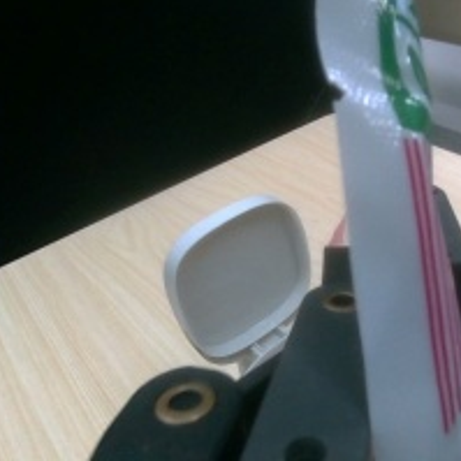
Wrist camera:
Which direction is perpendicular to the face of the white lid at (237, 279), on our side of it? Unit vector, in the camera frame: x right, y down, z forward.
x=0.58, y=0.35, z=-0.73
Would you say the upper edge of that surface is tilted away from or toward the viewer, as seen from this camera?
toward
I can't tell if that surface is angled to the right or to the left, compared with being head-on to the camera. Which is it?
right
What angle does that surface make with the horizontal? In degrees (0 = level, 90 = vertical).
88°
